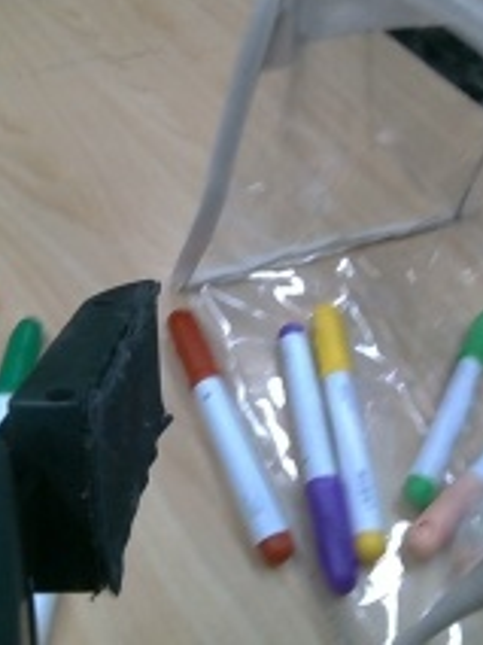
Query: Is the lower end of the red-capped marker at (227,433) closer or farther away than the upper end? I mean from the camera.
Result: Closer.
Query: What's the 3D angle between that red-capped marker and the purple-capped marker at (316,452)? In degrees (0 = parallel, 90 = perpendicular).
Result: 16 degrees.
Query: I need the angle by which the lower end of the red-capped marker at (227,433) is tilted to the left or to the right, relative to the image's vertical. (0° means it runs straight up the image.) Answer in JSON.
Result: {"direction": "right", "degrees": 23}
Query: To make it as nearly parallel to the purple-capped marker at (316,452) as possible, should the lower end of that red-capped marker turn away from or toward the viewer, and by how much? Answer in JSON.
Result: {"turn": "toward", "degrees": 6}
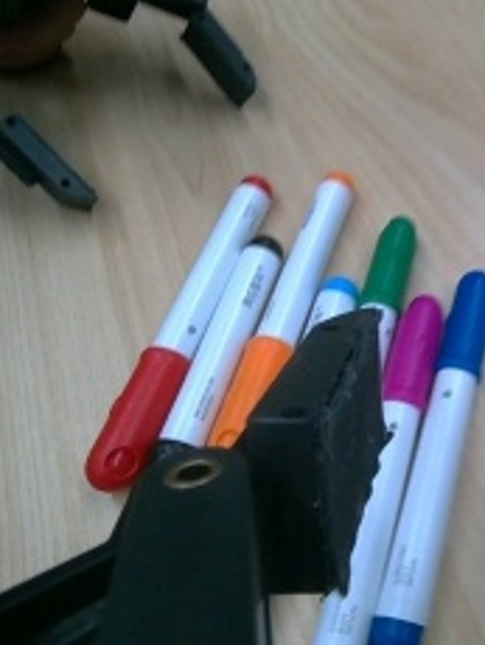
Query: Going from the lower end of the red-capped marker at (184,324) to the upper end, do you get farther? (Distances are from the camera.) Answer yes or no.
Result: Yes.
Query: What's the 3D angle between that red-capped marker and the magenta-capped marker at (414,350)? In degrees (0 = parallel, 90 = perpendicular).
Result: 1 degree.
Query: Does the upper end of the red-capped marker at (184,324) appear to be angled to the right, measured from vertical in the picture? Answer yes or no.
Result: Yes.
